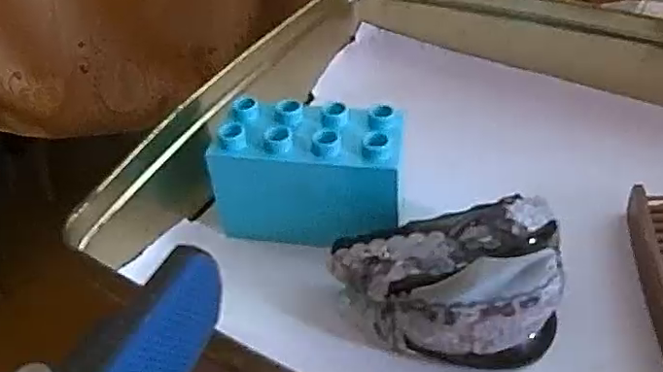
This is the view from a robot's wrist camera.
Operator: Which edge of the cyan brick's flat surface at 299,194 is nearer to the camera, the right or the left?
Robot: The right edge.
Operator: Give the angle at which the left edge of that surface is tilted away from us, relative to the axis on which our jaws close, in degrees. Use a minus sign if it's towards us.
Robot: 1
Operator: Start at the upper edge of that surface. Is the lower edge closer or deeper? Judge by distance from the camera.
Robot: Deeper.
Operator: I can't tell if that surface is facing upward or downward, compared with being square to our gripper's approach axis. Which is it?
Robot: Downward.
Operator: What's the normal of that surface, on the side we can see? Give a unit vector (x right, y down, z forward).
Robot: x=-0.19, y=0.64, z=-0.75
